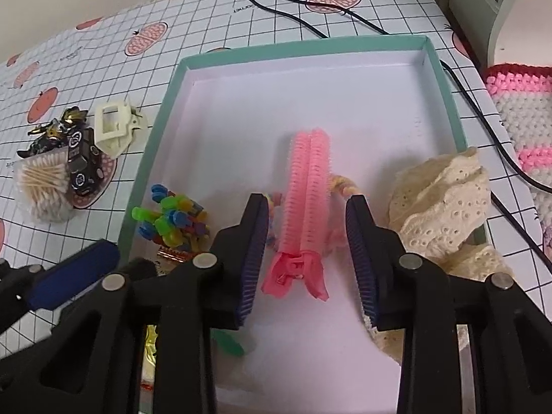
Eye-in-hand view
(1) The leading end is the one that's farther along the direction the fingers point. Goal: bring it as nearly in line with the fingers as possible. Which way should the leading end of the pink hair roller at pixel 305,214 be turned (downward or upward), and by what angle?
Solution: Turn it down by 39°
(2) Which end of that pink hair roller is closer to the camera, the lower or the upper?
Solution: Lower
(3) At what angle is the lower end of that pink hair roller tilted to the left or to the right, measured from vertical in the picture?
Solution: Left by 7°
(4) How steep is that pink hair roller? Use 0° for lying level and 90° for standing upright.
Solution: 1°
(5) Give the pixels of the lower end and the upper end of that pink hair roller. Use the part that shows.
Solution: 295,300 and 315,128
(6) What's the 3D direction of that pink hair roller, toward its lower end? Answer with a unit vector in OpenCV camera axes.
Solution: [-0.15, 0.93, -0.34]
